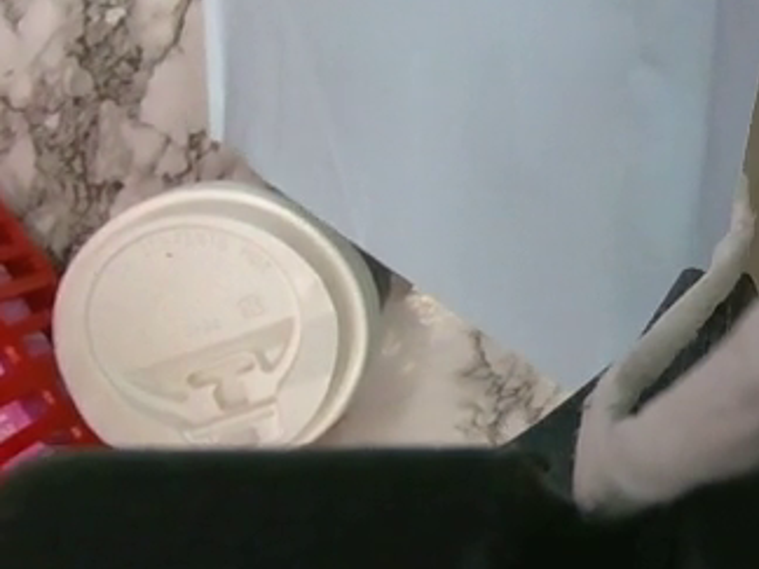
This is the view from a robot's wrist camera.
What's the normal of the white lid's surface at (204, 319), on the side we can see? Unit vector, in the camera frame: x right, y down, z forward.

(-0.22, 0.20, -0.96)

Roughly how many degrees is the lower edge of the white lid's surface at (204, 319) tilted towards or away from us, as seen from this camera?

14 degrees away

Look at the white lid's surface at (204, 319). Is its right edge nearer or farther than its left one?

nearer

